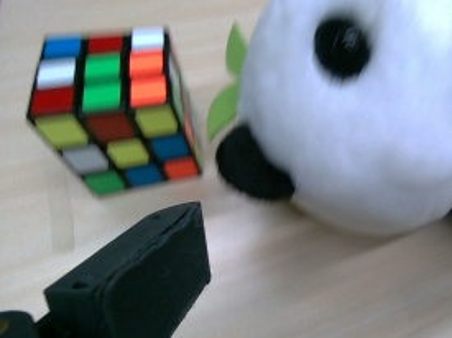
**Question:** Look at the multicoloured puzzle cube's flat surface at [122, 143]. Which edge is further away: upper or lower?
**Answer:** lower

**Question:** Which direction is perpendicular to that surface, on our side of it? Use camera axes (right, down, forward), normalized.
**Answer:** (0.10, 0.77, -0.63)

